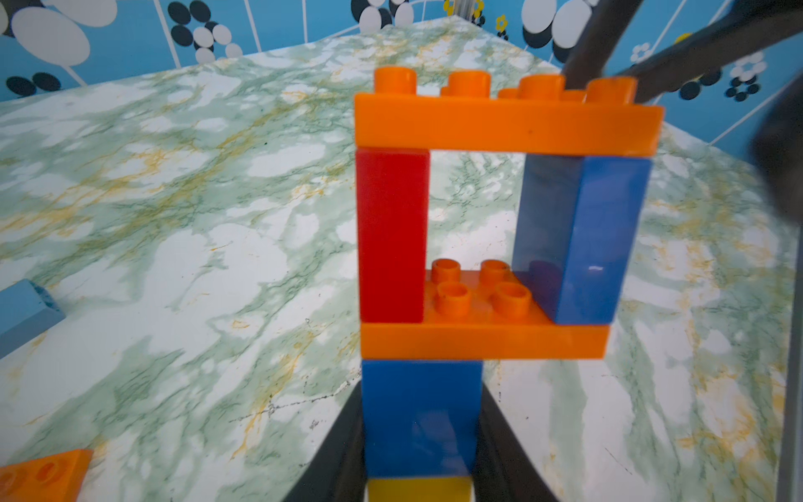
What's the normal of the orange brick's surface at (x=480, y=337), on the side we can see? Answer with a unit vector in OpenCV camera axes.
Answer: x=-0.02, y=0.33, z=-0.94
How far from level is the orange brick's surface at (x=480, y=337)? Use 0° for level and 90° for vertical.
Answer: 55 degrees
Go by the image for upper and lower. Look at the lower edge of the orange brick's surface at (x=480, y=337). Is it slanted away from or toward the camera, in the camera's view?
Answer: away
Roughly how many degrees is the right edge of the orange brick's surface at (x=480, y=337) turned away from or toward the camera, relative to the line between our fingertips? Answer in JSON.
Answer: {"direction": "away", "degrees": 1}
